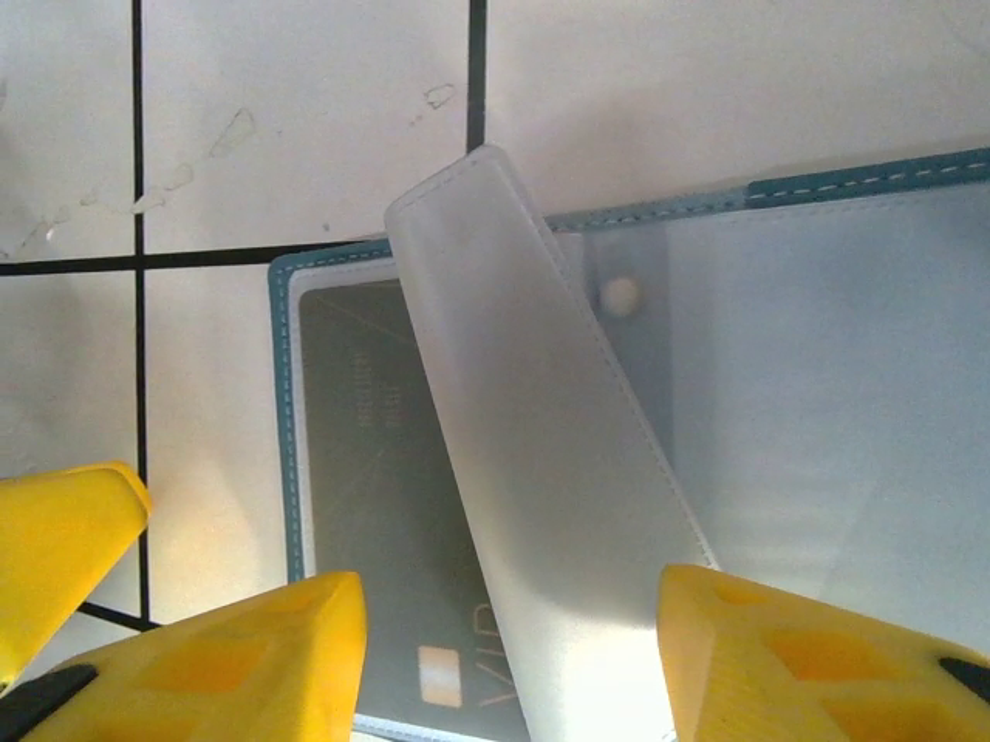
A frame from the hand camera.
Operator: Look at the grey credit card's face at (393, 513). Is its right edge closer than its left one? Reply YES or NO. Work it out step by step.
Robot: Normal (right, down, forward): x=-0.39, y=0.04, z=-0.92
Result: YES
